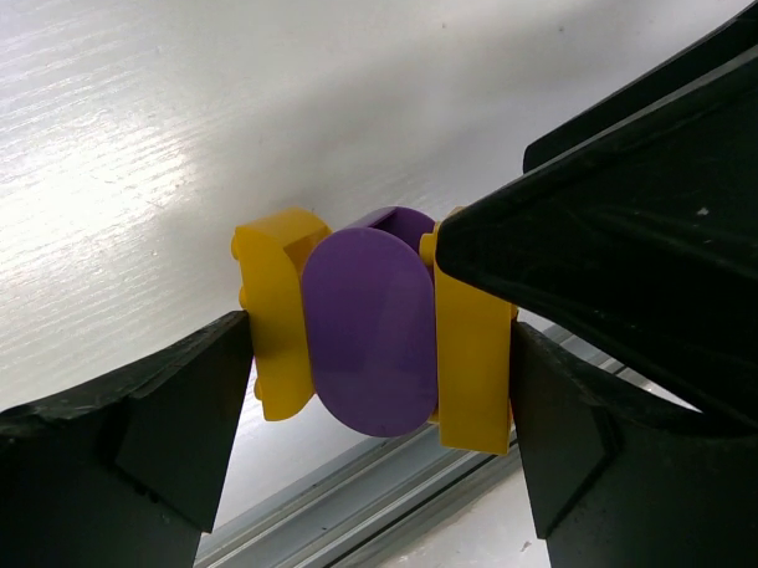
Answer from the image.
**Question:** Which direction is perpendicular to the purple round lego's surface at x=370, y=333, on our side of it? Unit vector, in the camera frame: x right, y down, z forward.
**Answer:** x=-0.30, y=0.33, z=-0.90

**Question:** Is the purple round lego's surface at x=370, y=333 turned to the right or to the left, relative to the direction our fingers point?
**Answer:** Left

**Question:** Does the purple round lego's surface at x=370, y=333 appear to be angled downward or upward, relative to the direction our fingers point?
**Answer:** Up

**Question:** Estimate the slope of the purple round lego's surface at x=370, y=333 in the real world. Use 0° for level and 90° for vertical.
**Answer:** 35°

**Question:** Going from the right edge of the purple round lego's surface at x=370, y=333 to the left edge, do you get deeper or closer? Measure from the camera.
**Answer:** Deeper

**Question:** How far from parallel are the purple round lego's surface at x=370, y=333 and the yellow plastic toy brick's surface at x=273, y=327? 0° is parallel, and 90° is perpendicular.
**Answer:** 1°

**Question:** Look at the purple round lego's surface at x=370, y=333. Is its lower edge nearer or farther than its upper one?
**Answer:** Farther

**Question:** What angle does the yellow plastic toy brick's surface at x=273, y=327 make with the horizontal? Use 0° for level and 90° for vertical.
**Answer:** 35°

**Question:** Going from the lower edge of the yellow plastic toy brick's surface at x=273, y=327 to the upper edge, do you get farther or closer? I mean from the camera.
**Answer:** Closer

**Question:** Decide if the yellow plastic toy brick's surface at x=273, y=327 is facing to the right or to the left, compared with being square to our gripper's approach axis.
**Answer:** Left

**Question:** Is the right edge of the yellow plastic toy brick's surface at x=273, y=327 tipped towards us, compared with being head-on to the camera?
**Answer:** Yes

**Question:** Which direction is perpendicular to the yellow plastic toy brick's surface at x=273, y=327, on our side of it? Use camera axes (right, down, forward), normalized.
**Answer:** x=-0.30, y=0.32, z=-0.90

